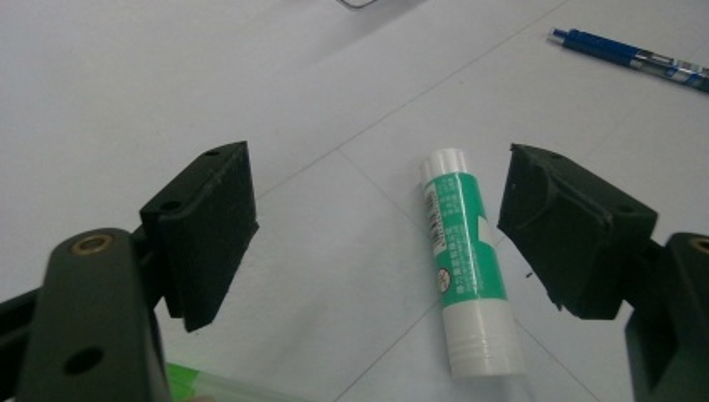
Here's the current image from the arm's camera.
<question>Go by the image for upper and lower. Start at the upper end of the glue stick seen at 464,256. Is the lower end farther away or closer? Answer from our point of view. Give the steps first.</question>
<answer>Ends: lower 488,377; upper 442,149
Axis, upper to lower (right, down, forward): (0.04, 0.87, -0.50)
Result: Closer.</answer>
